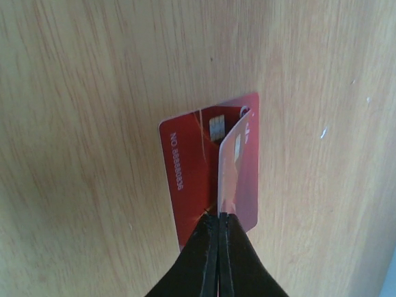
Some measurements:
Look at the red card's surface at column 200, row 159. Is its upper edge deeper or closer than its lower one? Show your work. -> Normal (right, down, forward): x=0.57, y=0.33, z=-0.75
Result: Closer
